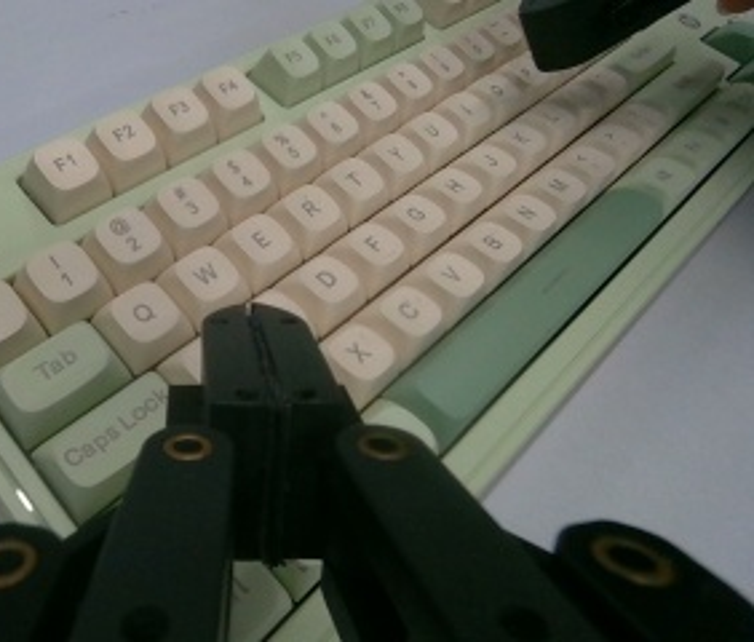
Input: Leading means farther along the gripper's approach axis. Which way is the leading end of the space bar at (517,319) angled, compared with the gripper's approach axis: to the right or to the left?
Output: Right
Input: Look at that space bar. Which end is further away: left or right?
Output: Right
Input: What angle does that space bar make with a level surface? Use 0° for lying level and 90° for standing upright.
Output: 0°
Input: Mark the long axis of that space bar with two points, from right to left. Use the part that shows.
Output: (651,192) and (405,426)
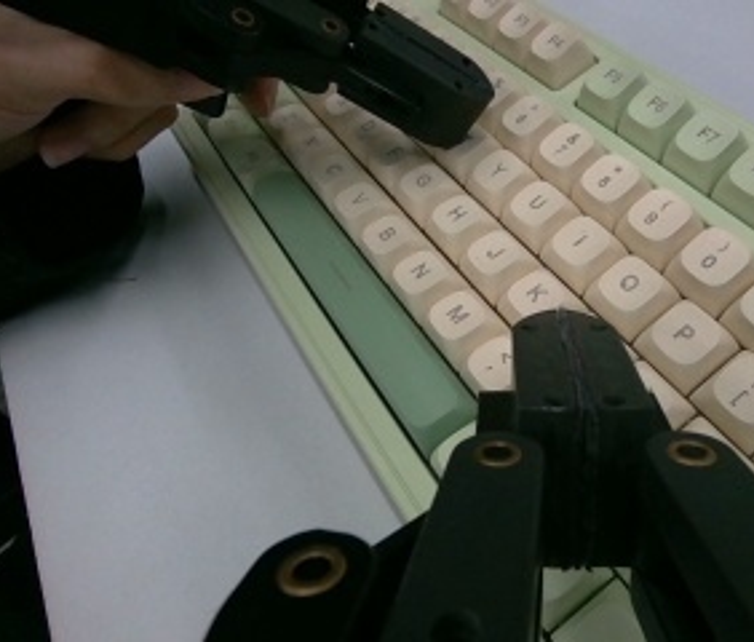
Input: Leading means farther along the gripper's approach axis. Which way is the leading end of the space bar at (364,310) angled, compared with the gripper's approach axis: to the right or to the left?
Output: Left
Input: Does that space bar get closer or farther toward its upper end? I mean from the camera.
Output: Farther
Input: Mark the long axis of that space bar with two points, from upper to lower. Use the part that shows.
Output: (265,175) and (457,434)
